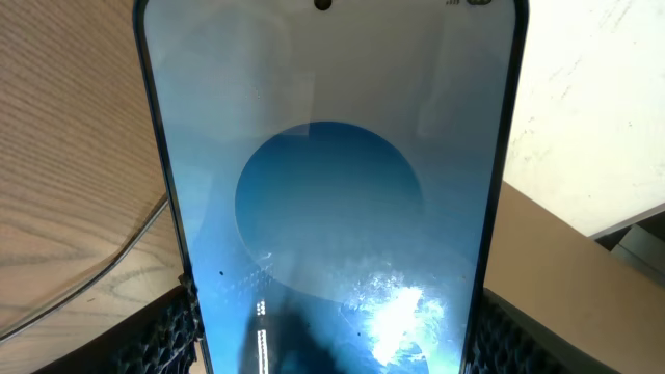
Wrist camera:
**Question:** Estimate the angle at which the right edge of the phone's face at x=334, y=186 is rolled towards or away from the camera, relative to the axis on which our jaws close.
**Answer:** towards the camera by 4°

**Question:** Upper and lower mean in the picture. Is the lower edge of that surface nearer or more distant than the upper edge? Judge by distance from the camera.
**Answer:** more distant

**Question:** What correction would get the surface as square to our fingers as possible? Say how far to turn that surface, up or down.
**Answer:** turn it down by 6°

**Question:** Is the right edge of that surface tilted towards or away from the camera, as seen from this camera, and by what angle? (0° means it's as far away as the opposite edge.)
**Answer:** towards the camera by 5°

